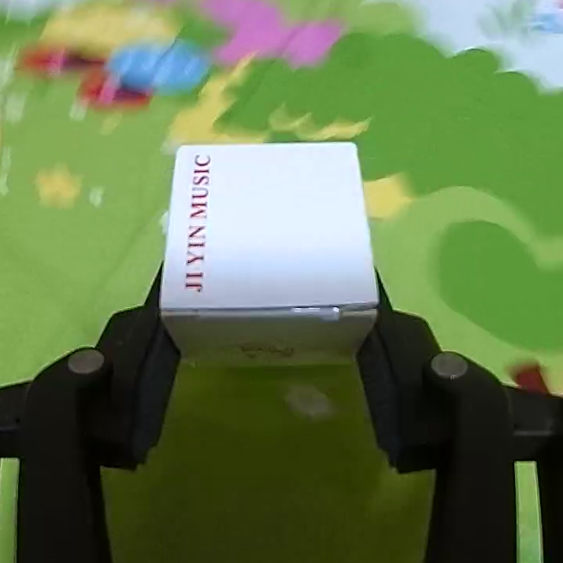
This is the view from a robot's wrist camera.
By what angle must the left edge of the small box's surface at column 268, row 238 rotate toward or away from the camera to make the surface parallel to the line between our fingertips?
Turn it toward the camera by 1 degree
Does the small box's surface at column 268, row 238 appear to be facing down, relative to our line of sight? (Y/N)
N
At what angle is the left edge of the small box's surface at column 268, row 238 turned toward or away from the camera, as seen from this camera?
Away from the camera by 1 degree
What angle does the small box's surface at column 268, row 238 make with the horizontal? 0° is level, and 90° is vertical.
9 degrees
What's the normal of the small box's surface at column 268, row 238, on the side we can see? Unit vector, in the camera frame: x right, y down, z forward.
(0.01, -0.36, -0.93)
